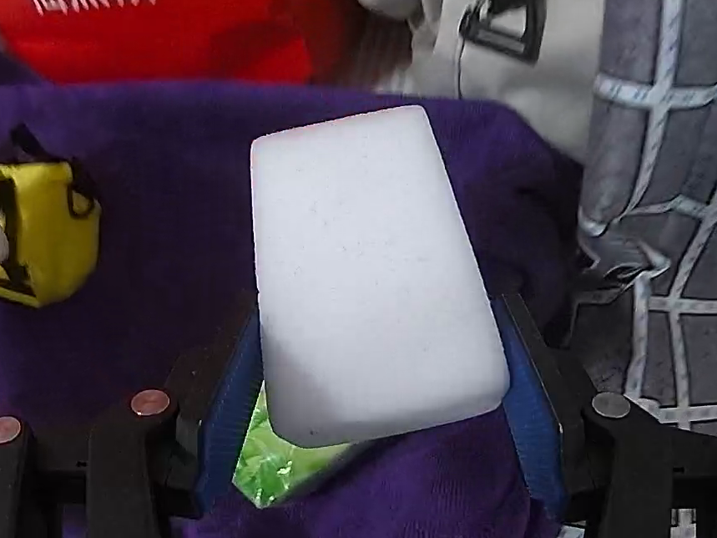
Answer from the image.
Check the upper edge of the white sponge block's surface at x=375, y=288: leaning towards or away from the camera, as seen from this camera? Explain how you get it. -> Normal (right, down, forward): (-0.12, -0.41, -0.90)
Result: Away from the camera
